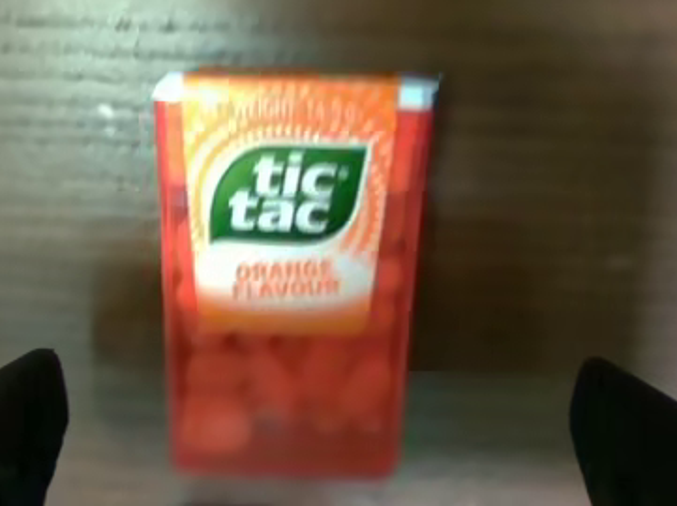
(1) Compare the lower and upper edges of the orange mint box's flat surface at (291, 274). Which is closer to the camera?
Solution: Upper
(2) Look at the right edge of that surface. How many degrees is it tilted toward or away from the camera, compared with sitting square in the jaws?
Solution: Away by 4°
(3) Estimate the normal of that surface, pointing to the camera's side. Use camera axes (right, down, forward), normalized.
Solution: [0.05, 0.39, -0.92]
